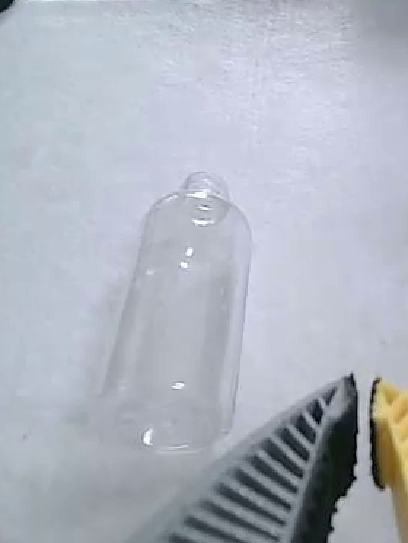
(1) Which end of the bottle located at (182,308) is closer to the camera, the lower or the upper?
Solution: Lower
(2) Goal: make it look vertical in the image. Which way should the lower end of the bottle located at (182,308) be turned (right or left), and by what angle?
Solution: Turn it 10° right
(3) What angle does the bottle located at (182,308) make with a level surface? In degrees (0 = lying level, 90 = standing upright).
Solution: 0°
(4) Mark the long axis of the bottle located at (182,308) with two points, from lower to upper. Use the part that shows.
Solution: (157,450) and (205,173)
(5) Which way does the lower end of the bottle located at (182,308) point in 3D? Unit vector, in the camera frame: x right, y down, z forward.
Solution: x=-0.11, y=0.74, z=-0.66
